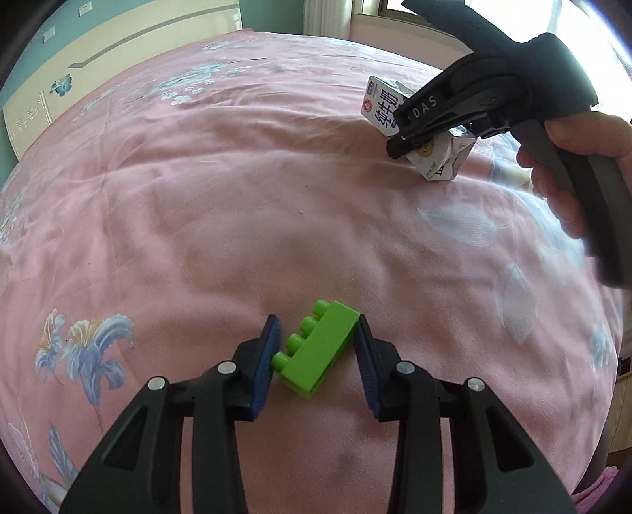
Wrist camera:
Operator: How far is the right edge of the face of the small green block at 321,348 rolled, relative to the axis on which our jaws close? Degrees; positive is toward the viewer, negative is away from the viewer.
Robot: -7
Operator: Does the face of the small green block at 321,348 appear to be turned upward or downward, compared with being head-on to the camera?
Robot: upward
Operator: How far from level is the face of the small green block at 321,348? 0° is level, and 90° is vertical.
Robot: 7 deg
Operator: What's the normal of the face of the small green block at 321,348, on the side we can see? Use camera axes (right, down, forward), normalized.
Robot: (0.12, -0.59, -0.80)
